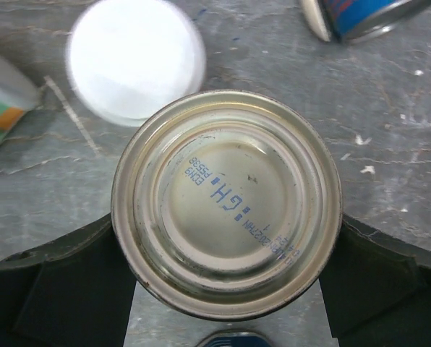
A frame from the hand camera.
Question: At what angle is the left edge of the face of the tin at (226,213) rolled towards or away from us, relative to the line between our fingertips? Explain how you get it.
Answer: Normal (right, down, forward): x=-0.03, y=-0.20, z=-0.98
Line between the fingertips: x=1.00, y=0.00, z=-0.05
Result: 1° towards

